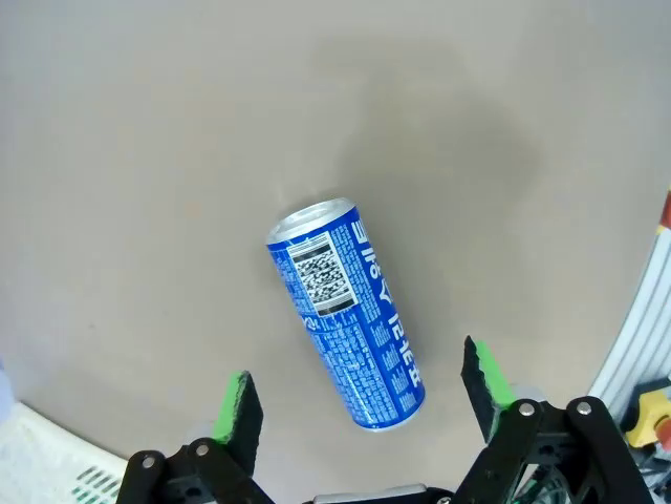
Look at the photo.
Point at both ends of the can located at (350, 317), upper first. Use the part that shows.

(304, 208) and (396, 426)

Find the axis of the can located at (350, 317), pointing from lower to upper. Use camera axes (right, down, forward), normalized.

[-0.37, -0.90, -0.21]

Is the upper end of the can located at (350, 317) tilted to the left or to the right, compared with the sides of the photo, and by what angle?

23° to the left

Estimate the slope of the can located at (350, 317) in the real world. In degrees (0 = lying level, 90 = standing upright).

1°

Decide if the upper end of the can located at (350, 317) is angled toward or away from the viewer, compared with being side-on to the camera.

toward the viewer

